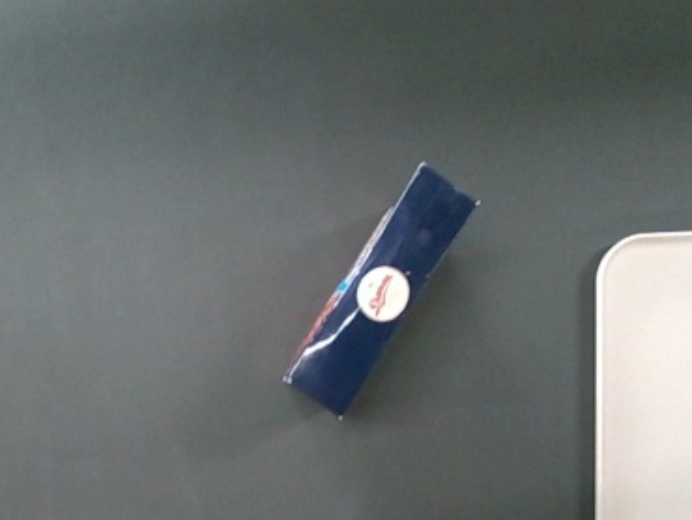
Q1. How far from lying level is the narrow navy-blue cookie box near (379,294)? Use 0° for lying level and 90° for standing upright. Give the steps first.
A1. Ends: upper (450,180); lower (313,399)
Axis, lower to upper (right, down, forward): (0.52, -0.85, 0.05)
Up: (0.11, -0.16, -0.98)
Result: 8°

